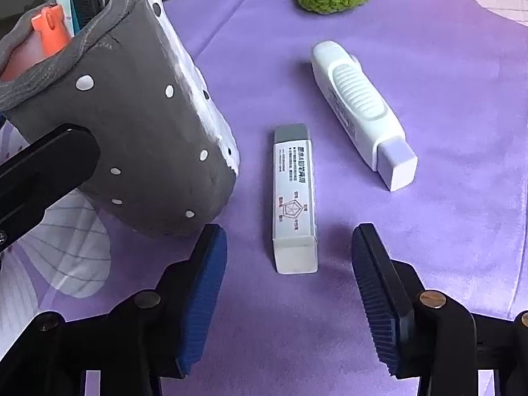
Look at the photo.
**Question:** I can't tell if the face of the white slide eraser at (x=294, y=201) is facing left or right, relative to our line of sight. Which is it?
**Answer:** Left

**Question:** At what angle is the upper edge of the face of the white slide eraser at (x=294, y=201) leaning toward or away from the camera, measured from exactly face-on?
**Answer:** 28 degrees away

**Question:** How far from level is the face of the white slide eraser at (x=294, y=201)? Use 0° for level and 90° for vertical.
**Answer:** 3 degrees

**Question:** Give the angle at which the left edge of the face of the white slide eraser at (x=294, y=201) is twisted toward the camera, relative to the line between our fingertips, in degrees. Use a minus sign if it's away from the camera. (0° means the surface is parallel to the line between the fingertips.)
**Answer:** -15

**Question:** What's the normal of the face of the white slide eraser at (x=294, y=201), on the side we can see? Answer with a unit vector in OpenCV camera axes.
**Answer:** [-0.31, -0.46, -0.83]

